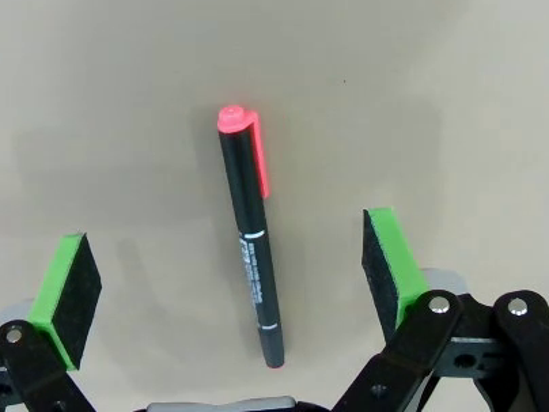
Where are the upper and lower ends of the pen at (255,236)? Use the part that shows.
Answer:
(235,105) and (274,367)
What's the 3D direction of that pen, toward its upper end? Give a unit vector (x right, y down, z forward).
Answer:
x=-0.10, y=-0.80, z=-0.59
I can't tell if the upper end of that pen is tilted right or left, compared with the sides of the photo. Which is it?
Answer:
Left.
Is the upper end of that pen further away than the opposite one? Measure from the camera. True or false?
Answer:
False.
